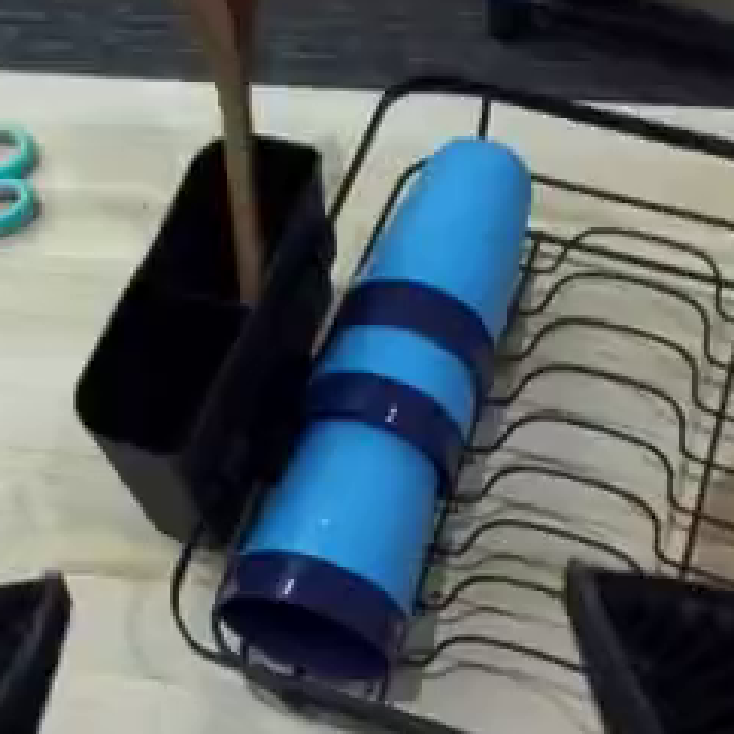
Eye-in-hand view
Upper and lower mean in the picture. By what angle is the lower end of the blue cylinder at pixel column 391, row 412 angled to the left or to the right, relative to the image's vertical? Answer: To the left by 19°
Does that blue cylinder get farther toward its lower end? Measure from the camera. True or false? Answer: False
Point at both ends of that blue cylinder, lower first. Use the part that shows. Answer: column 300, row 670 and column 487, row 141
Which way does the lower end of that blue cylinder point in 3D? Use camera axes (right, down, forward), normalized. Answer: (-0.30, 0.80, -0.52)
